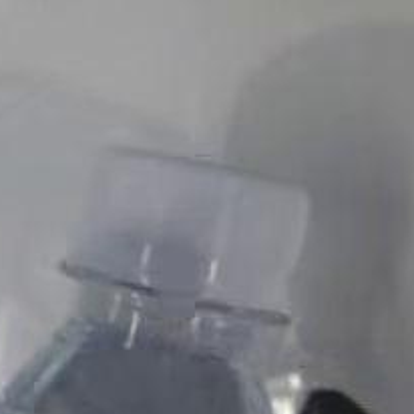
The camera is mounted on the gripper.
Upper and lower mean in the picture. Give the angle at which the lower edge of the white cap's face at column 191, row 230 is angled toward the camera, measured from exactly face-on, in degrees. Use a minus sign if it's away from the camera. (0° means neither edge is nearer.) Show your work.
Normal (right, down, forward): x=-0.14, y=-0.06, z=-0.99
Result: 2
